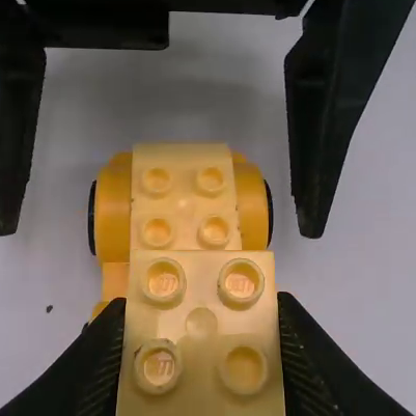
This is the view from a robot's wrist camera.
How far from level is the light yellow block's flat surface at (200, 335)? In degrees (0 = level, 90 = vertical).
10 deg

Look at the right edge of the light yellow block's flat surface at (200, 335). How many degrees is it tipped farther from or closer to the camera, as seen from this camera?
4 deg closer to the camera

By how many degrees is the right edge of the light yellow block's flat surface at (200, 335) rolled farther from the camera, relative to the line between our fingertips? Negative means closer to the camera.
-3

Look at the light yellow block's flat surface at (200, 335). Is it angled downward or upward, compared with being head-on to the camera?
Upward

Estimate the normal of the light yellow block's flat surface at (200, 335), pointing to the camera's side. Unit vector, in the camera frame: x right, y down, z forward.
x=-0.05, y=-0.46, z=-0.89

